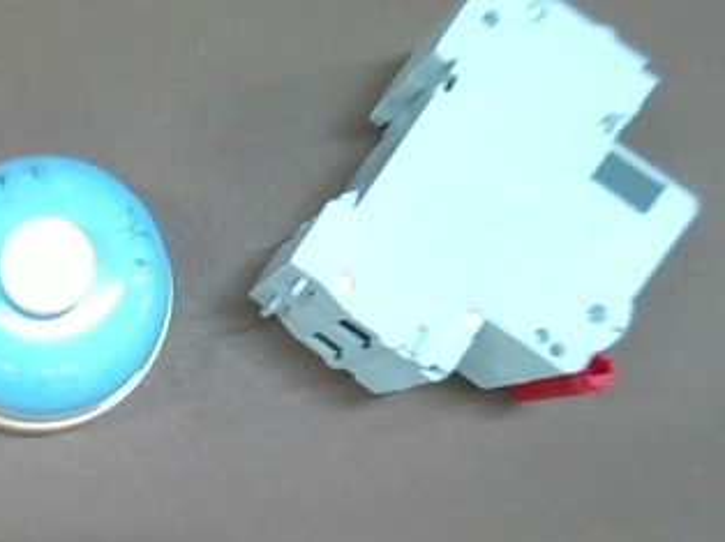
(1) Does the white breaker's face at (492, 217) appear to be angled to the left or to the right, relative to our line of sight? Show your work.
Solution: Normal (right, down, forward): (0.36, -0.20, -0.91)
Result: To the right
